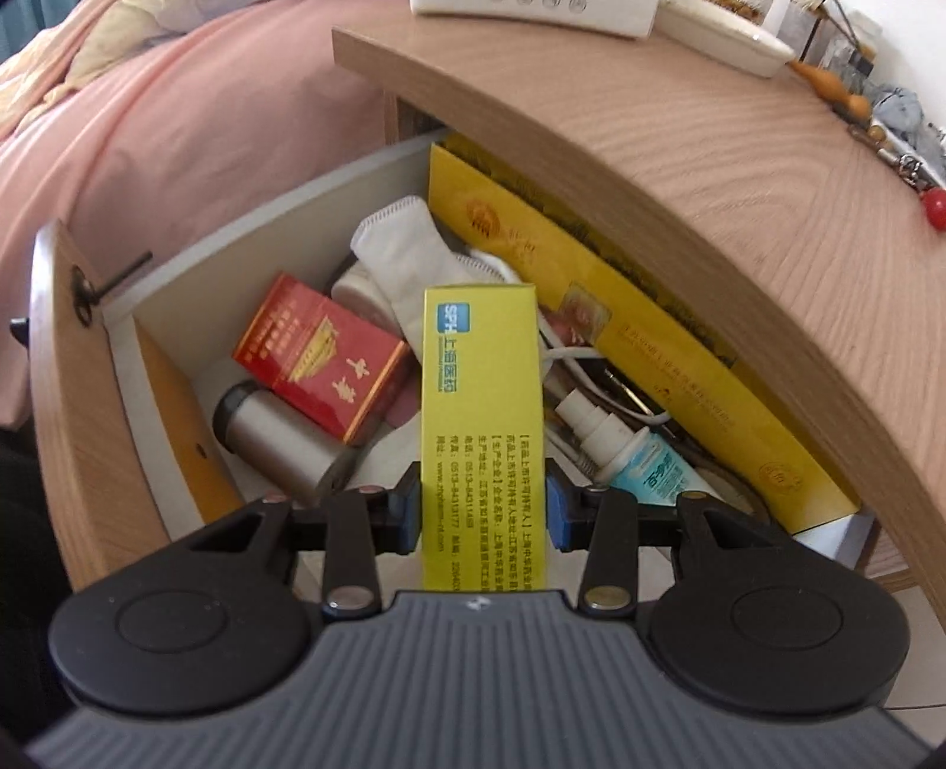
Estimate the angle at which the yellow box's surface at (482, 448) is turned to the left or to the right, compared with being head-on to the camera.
0 degrees
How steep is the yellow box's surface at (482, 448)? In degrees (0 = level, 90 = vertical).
14 degrees
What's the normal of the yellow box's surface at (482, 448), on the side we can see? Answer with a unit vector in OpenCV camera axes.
[-0.01, -0.23, -0.97]
